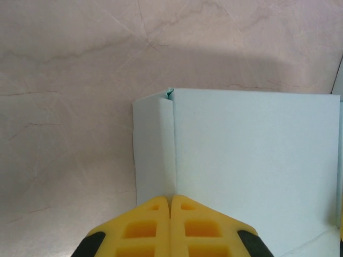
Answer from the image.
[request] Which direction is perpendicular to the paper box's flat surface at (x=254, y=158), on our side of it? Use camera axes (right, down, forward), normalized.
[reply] (0.43, 0.04, -0.90)
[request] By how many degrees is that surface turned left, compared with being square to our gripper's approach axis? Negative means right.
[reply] -27
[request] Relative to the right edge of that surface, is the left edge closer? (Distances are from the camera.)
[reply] Yes
